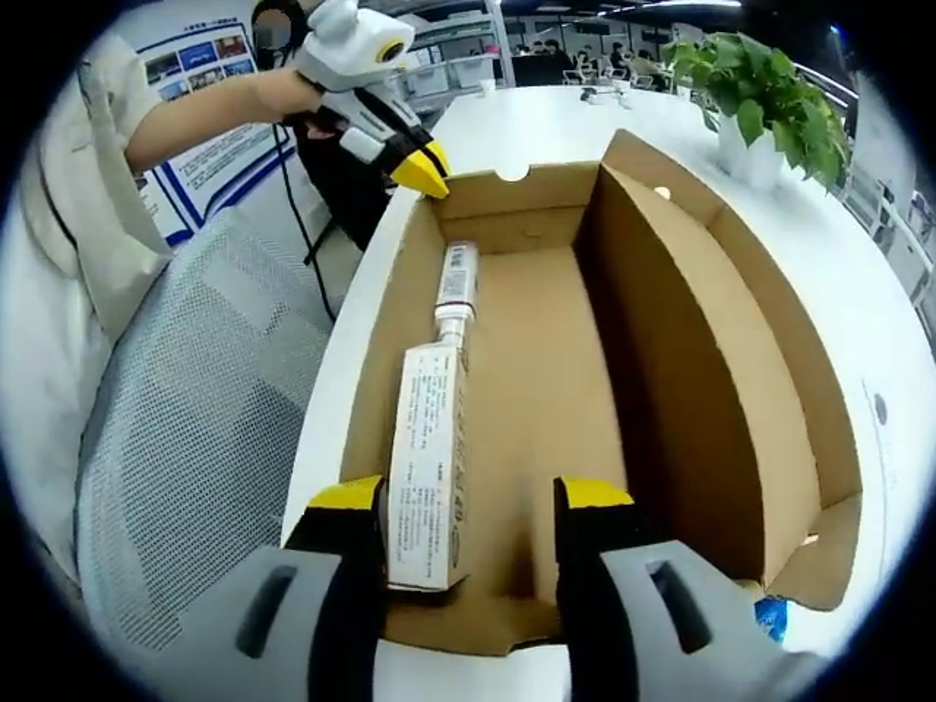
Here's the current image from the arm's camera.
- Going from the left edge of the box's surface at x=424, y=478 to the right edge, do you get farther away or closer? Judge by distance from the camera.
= closer
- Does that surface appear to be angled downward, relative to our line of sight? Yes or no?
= no
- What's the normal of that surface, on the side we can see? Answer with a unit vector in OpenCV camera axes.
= (-0.16, -0.56, -0.81)
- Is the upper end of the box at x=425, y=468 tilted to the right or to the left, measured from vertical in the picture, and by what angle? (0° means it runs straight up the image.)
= 3° to the right
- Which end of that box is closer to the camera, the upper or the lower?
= the lower end
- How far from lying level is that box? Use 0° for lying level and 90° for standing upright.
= 1°
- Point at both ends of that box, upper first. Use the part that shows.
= x=434, y=343 and x=421, y=591
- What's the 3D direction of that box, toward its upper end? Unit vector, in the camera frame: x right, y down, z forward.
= (0.01, -0.82, 0.57)
